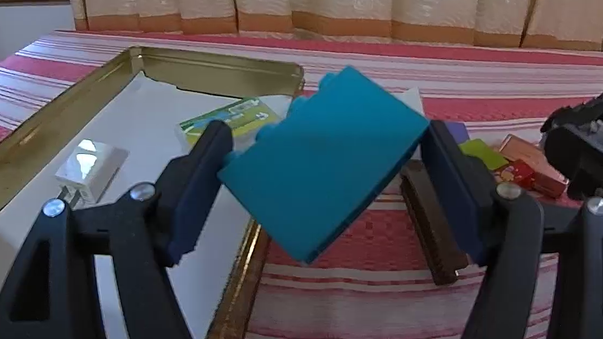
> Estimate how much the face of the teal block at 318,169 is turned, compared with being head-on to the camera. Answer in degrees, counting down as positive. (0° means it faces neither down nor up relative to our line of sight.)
-20
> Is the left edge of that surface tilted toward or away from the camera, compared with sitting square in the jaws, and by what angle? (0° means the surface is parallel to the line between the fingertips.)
1° away from the camera
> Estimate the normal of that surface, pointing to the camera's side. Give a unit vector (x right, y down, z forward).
(-0.06, -0.34, -0.94)
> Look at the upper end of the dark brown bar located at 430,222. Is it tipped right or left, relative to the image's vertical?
left
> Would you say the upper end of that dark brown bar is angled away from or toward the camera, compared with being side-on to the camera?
away from the camera
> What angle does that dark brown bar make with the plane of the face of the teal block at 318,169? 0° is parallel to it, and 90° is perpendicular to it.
23°
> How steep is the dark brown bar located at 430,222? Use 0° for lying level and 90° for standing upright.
4°
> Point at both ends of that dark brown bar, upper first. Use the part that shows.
406,161 and 452,283
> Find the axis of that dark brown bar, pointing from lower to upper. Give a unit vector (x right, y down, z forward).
(-0.02, -0.72, 0.69)
